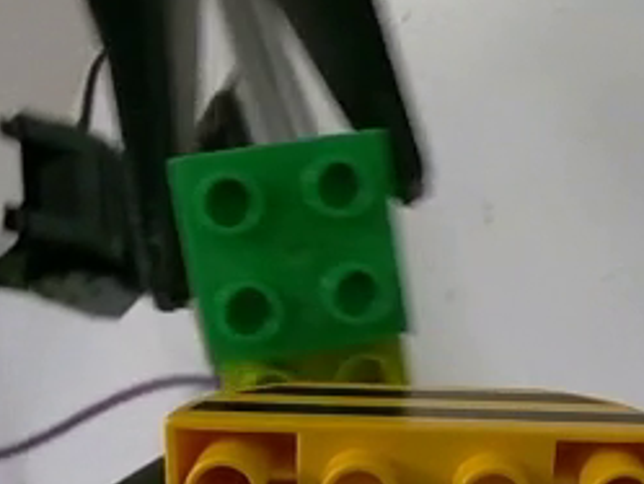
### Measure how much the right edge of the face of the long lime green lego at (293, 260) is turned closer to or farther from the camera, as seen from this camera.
Closer by 1°

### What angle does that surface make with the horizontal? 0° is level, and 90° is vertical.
60°

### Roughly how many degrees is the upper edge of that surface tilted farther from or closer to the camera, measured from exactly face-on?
Closer by 2°

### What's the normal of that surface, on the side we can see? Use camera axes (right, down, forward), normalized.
x=0.00, y=0.02, z=-1.00

